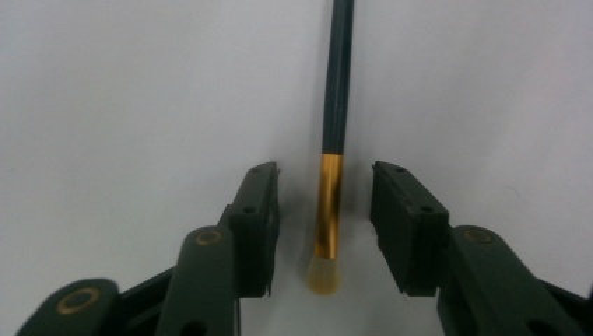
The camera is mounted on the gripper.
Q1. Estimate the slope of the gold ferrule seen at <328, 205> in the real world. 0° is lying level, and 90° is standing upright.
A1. 0°

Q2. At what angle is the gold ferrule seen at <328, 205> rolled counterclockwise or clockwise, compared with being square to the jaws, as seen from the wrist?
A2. 3° clockwise

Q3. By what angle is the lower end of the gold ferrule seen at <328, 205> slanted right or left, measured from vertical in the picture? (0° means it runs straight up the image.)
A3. 4° left

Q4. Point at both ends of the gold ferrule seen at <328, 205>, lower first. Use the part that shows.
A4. <325, 258> and <331, 155>

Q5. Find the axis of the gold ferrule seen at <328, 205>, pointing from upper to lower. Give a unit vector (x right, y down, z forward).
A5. [-0.05, 1.00, 0.06]

